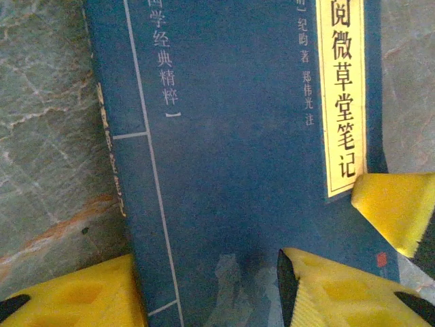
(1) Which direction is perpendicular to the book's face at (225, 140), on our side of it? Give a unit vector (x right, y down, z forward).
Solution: (0.53, 0.06, -0.85)
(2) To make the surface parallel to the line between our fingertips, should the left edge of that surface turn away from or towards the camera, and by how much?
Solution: turn it away from the camera by 33°
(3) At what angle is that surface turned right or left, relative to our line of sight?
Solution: right by 34°
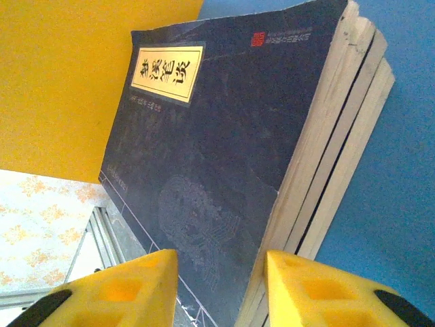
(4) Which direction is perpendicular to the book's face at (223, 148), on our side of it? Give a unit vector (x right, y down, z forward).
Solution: (-0.77, -0.13, -0.63)
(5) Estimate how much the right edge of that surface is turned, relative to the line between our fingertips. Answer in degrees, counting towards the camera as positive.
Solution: 50
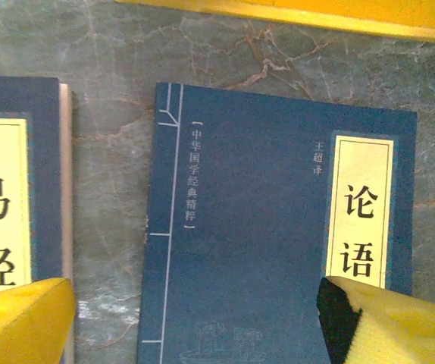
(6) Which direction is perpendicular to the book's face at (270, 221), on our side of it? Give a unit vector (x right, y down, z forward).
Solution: (0.24, 0.03, -0.97)
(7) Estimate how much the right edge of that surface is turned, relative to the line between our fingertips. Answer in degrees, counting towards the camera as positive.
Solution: -10
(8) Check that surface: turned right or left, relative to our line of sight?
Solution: right
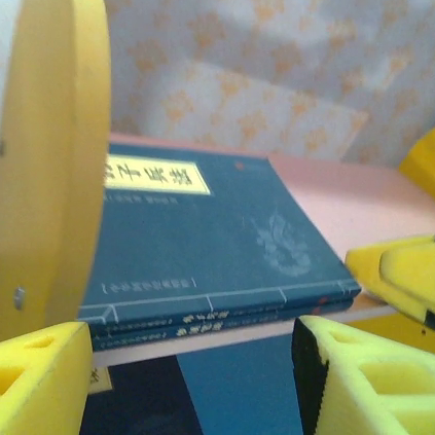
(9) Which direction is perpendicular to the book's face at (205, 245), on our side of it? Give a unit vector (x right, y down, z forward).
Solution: (0.41, -0.69, -0.59)
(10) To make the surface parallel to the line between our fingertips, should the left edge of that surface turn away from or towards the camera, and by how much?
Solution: turn it away from the camera by 23°
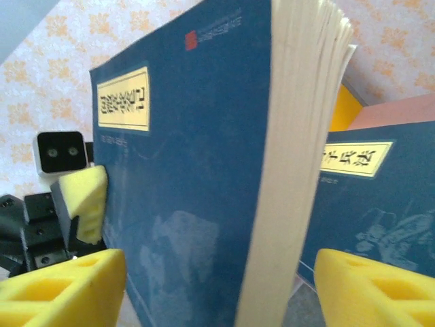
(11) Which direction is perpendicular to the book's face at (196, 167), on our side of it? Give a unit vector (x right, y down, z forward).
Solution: (-0.80, 0.07, -0.59)
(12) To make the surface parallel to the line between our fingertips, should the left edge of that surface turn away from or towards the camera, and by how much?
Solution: turn it towards the camera by 53°
